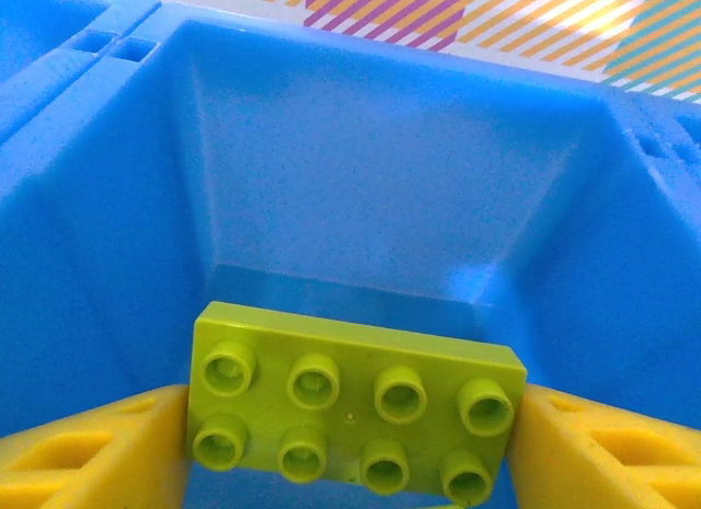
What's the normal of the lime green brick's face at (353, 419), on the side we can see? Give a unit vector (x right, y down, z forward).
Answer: x=0.00, y=0.26, z=-0.97
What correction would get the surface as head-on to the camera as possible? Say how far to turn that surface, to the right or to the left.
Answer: 0°.
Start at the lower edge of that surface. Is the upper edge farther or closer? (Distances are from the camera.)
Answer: Closer.
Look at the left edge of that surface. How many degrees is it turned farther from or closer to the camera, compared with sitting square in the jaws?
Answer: Farther by 1°.
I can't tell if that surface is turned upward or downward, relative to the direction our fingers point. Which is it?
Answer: Up.
